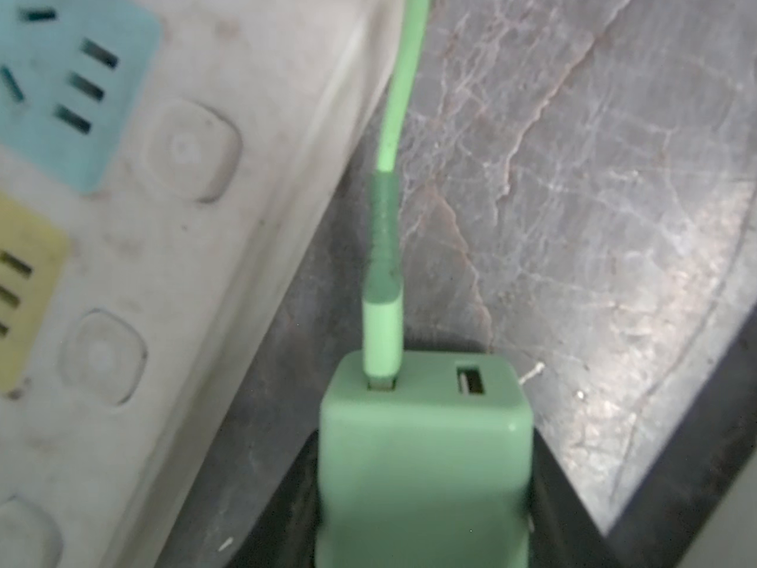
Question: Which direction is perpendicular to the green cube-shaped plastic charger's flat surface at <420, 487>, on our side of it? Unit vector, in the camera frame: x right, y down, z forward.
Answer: x=-0.12, y=0.21, z=-0.97

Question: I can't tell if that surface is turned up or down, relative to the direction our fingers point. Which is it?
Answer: up

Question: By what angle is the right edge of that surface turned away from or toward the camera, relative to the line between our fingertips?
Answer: 1 degree toward

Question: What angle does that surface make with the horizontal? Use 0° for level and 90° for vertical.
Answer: 5 degrees

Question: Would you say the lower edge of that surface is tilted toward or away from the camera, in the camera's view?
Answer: away

